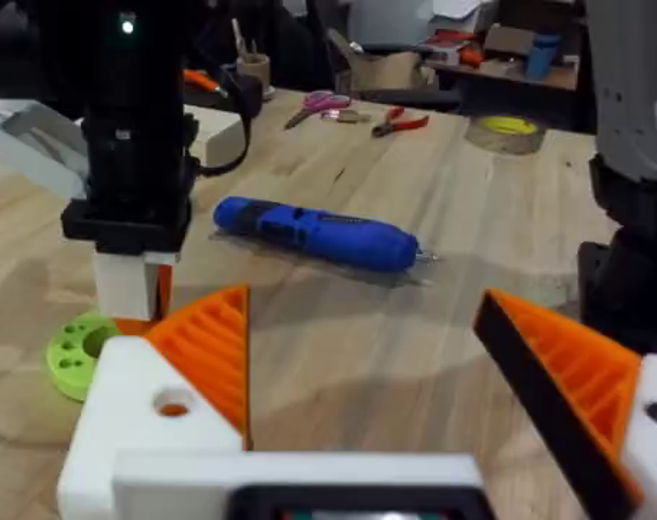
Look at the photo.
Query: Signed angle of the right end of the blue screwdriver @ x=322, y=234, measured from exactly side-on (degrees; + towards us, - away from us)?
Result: 17
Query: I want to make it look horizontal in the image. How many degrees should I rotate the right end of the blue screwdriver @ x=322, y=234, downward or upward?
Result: turn it up by 13°
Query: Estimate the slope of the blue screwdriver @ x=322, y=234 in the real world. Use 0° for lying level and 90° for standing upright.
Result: 2°
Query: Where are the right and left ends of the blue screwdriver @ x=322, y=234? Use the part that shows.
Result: x=437, y=261 and x=214, y=209
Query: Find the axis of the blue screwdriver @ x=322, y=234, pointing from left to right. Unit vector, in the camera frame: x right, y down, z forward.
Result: (0.94, 0.24, -0.25)
